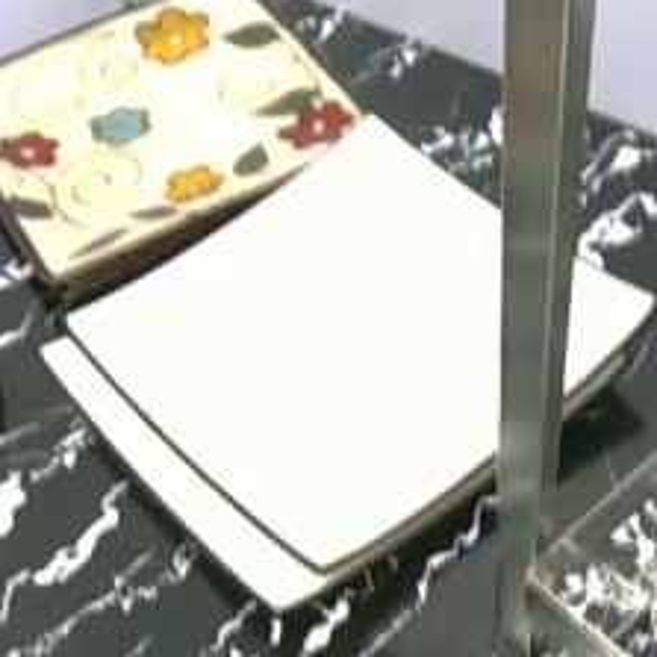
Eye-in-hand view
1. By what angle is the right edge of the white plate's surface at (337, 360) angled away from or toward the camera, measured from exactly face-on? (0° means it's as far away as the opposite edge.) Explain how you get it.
Normal (right, down, forward): x=-0.15, y=-0.68, z=-0.72
Result: toward the camera by 11°
